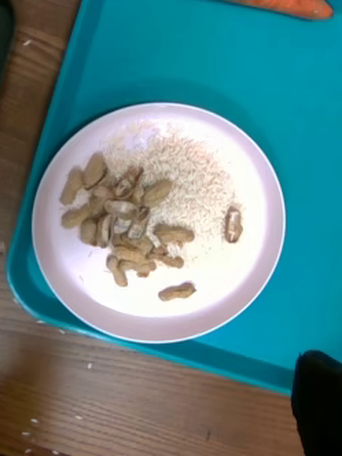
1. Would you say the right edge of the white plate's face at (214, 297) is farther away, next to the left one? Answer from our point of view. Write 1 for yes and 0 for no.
1
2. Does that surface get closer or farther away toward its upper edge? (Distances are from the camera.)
closer
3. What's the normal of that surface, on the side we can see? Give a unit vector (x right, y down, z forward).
(0.09, 0.33, -0.94)
